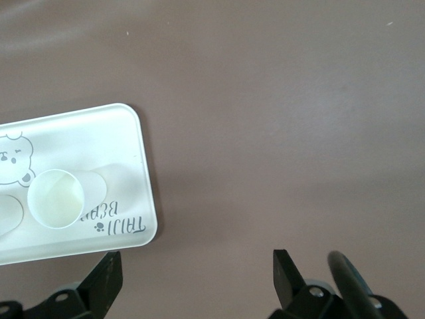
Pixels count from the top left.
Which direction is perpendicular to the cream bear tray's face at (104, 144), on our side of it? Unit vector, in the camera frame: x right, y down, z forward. (-0.05, 0.05, -1.00)
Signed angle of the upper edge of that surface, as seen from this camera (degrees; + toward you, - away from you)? 0
